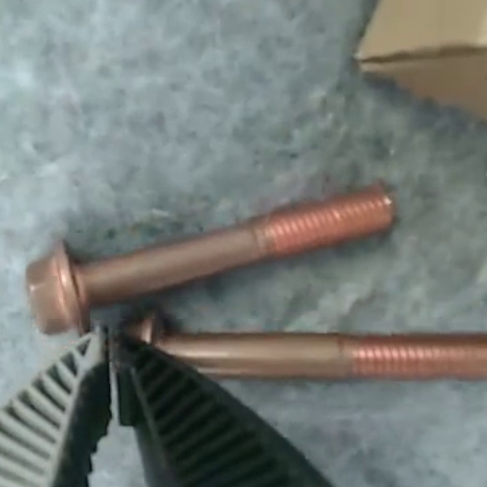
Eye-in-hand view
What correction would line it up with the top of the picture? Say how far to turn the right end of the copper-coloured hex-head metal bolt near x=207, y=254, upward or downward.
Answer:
turn it downward by 16°
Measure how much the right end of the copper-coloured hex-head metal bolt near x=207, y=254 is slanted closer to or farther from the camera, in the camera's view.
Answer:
farther from the camera by 4°
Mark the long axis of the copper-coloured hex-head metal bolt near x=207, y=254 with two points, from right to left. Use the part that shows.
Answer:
x=392, y=202 and x=30, y=303
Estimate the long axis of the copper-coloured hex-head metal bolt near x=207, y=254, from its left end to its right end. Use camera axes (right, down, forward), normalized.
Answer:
(0.96, -0.27, 0.12)
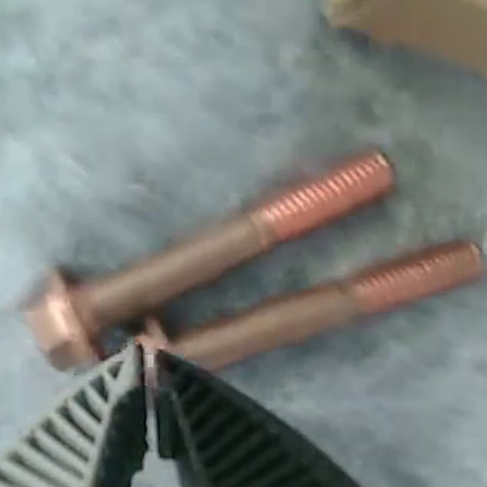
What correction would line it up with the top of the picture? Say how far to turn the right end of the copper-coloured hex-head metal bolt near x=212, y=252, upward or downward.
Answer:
turn it downward by 26°
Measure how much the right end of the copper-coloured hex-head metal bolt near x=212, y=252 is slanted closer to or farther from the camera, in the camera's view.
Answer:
farther from the camera by 2°
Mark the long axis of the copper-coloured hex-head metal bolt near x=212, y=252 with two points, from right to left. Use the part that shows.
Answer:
x=389, y=164 and x=36, y=339
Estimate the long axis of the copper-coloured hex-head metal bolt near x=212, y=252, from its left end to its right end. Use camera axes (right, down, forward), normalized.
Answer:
(0.89, -0.44, 0.08)
